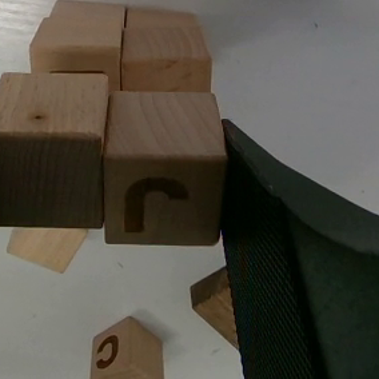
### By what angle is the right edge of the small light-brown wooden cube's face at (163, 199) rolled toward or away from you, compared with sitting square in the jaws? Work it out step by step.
Normal (right, down, forward): (0.05, 0.62, -0.79)
Line between the fingertips: (0.99, 0.00, 0.11)
Result: 2° toward

